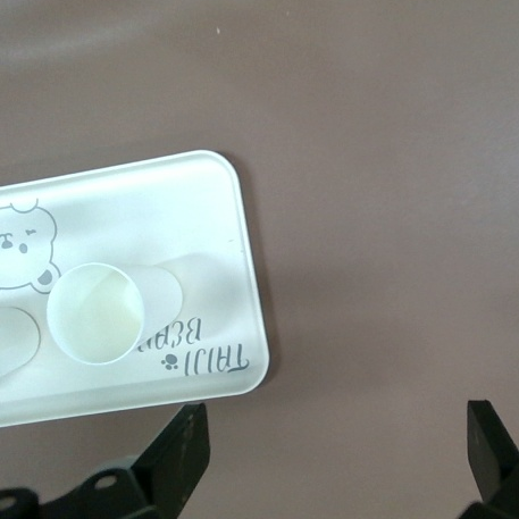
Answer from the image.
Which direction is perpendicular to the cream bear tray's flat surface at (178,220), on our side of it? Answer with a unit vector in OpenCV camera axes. [-0.28, 0.08, -0.96]
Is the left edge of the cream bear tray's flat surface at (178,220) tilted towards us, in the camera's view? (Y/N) N
